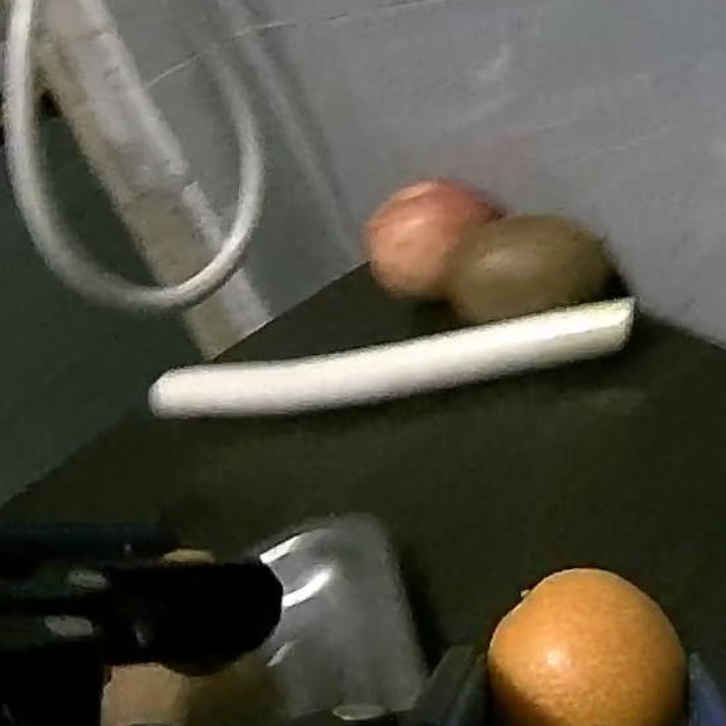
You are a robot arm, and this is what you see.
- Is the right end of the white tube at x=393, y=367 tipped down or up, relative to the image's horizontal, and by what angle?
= up by 9 degrees
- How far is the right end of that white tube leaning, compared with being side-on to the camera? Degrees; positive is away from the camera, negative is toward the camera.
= -34
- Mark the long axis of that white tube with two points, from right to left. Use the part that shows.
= x=638, y=329 and x=151, y=410
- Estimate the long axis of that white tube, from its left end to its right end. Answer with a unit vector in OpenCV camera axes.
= (0.82, -0.14, -0.55)
